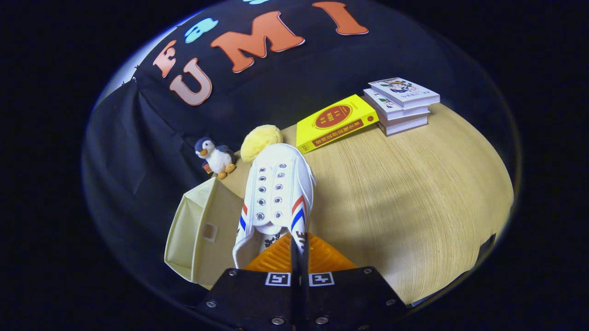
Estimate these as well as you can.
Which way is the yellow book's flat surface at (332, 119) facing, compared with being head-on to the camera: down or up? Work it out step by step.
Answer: Normal (right, down, forward): x=-0.59, y=-0.56, z=-0.58
Result: up
